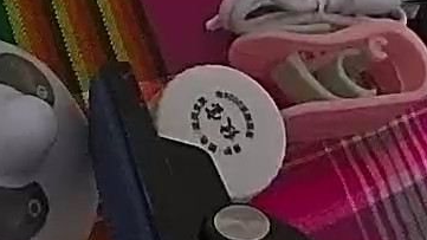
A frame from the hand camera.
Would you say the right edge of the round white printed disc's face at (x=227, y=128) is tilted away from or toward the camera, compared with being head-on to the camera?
away from the camera
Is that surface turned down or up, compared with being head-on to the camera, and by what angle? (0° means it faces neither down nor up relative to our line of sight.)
23° up
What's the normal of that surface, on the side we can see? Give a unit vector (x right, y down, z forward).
x=0.46, y=-0.36, z=-0.82
